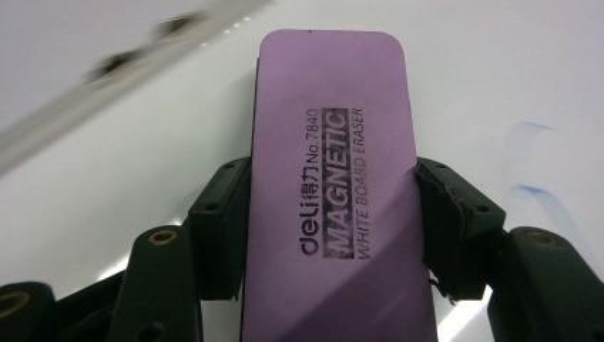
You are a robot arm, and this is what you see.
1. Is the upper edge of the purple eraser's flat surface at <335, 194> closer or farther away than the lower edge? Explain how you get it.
Normal (right, down, forward): (0.03, -0.30, -0.95)
Result: farther away
